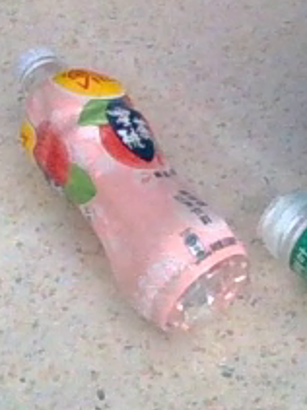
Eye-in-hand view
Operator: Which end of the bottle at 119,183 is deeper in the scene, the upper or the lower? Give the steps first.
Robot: Ends: upper 26,53; lower 215,316
Axis, lower to upper (right, down, forward): (-0.54, -0.70, 0.47)
Result: Upper.
